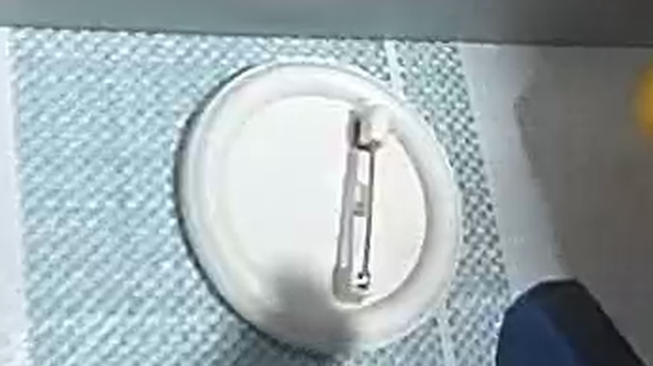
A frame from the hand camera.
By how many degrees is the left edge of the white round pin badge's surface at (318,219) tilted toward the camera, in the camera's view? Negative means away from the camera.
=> 27
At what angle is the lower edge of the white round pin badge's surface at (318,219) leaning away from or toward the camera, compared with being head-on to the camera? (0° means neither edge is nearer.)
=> 21° toward
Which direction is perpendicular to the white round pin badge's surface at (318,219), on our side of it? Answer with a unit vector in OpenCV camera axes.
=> [0.44, -0.34, -0.83]
